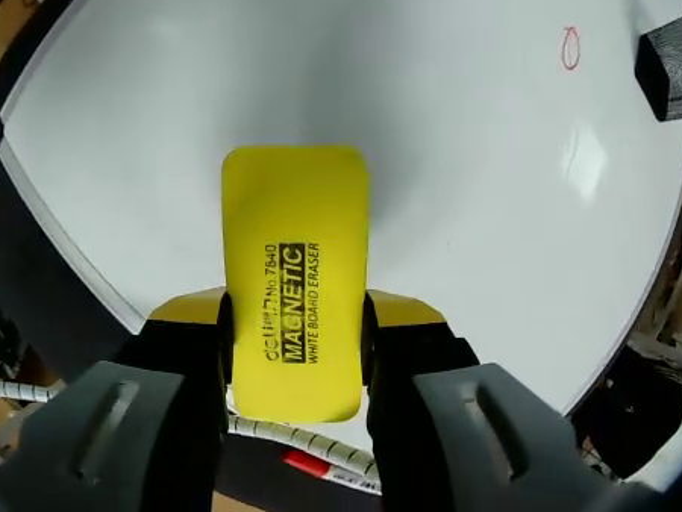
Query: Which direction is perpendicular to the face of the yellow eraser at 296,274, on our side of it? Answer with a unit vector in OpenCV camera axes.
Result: [0.11, 0.13, -0.99]
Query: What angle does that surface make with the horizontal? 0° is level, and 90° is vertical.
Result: 8°
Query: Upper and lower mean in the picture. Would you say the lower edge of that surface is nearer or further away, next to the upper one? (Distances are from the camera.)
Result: further away
